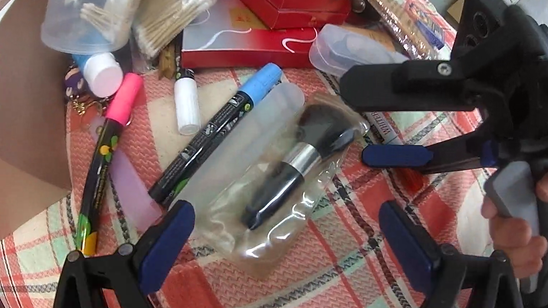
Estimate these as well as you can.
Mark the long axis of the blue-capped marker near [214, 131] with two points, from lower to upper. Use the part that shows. [156, 202] and [278, 65]
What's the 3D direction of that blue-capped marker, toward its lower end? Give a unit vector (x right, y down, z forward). (-0.57, 0.75, -0.32)
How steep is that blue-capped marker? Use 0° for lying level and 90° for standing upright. 5°
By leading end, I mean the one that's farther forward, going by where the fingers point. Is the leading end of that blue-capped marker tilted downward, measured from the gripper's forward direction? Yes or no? No
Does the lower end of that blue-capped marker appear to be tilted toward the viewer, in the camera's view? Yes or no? Yes
